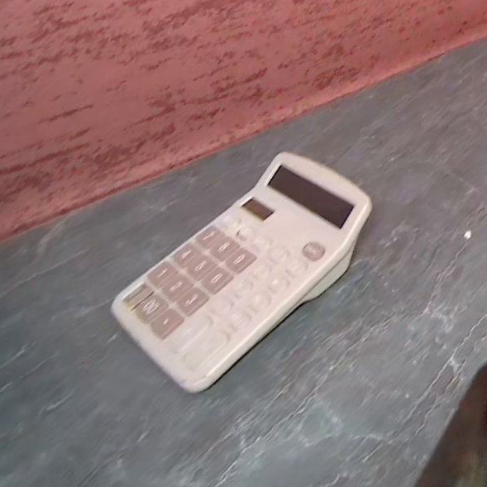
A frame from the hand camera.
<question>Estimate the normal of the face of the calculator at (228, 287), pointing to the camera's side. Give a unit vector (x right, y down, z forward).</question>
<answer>[-0.45, -0.65, -0.61]</answer>
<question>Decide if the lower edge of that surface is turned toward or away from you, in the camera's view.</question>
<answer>Toward me</answer>
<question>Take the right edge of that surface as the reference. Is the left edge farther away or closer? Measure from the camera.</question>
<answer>Farther away</answer>
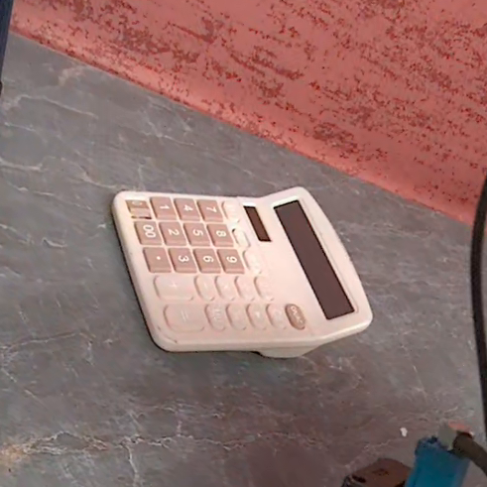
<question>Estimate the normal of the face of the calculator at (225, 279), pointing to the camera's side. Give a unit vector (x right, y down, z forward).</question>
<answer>[0.39, -0.70, -0.60]</answer>
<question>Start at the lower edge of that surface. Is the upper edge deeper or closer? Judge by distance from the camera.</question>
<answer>Deeper</answer>
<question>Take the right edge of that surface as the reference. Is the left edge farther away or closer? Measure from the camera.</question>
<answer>Closer</answer>
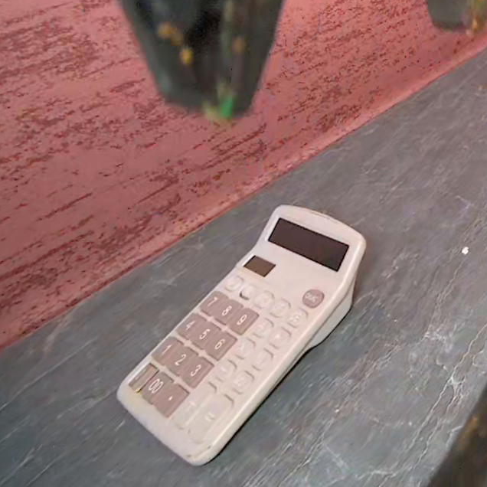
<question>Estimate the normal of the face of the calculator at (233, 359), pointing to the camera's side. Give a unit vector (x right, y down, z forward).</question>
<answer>[-0.58, -0.62, -0.53]</answer>
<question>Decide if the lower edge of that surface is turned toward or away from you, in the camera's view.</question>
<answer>Toward me</answer>
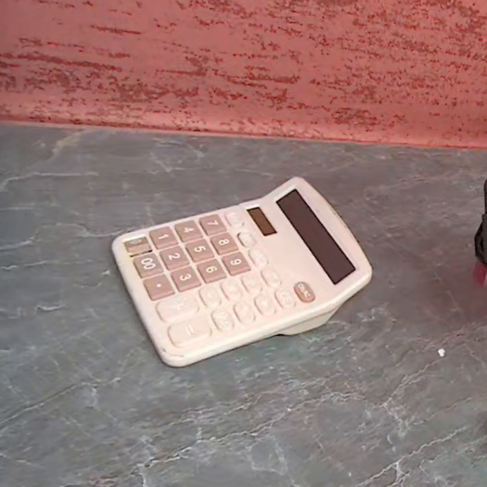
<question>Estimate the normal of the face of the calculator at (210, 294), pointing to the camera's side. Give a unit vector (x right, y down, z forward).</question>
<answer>[-0.05, -0.76, -0.65]</answer>
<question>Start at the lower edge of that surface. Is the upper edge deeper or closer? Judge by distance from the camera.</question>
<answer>Deeper</answer>
